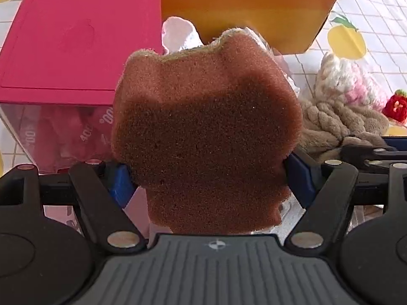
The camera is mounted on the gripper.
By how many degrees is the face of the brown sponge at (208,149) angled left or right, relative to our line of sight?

5 deg right

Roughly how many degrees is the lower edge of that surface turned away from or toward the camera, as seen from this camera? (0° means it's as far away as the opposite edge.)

38 deg away

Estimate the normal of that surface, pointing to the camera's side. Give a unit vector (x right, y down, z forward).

[0.05, 0.62, -0.78]

